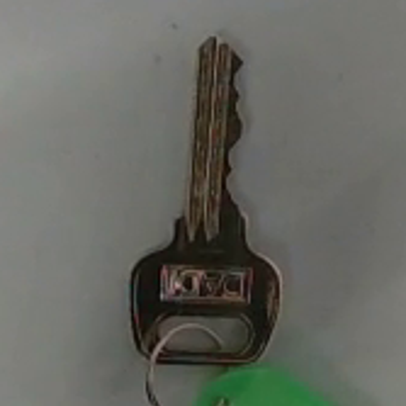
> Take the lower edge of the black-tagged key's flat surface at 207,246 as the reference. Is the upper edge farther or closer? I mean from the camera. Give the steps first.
Normal (right, down, forward): x=0.15, y=0.13, z=-0.98
Result: Closer
